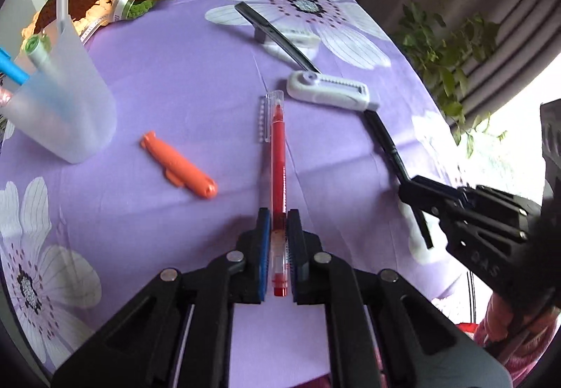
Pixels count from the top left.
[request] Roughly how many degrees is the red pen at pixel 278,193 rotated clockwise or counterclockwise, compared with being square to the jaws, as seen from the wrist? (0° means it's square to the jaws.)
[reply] 2° CCW.
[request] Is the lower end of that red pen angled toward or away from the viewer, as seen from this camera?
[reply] Toward.
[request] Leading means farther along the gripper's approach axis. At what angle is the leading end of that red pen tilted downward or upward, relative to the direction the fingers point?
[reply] 54° up.
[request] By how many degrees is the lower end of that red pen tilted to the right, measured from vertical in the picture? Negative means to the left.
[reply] 1
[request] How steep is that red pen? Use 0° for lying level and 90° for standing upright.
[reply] 1°.
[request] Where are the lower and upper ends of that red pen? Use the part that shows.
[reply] 280,296 and 276,90
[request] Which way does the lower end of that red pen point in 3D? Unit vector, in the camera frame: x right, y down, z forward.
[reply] x=0.02, y=0.98, z=-0.22
